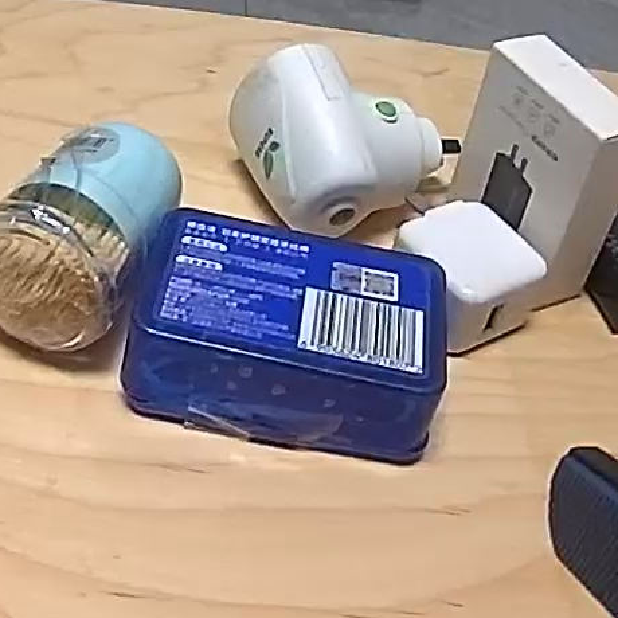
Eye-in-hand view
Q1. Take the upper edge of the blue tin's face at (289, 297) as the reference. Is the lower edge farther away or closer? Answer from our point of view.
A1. Closer

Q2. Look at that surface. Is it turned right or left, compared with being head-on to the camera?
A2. Right

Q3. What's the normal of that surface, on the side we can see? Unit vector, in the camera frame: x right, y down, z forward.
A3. [0.20, -0.70, -0.69]

